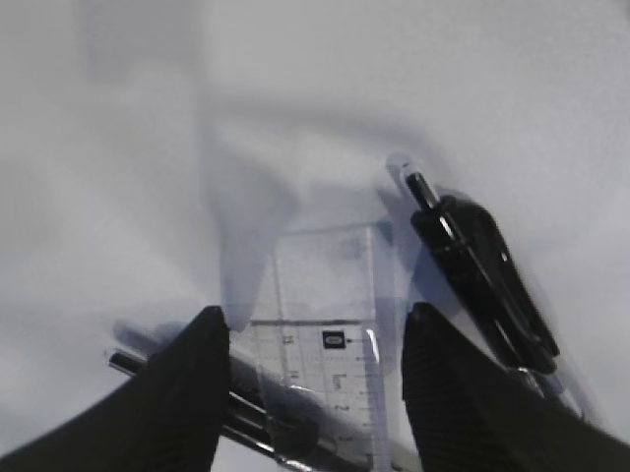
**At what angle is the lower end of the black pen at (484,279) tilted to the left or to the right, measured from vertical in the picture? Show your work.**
Ends: lower (570,421); upper (412,159)
Result: Right by 31°

